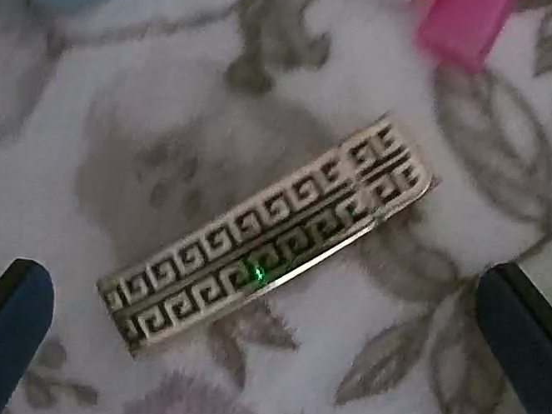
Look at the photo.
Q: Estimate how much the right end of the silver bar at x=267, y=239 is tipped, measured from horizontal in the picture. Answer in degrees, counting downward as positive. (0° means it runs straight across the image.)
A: -30
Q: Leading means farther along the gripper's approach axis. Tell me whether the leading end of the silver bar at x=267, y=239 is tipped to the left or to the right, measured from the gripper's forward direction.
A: Right
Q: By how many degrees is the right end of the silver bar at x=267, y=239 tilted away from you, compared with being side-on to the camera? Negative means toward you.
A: 5
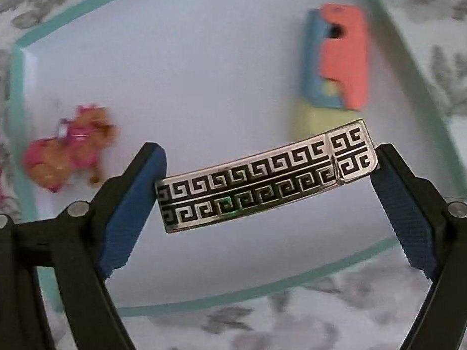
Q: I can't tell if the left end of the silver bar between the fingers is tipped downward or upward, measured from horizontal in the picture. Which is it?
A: Down
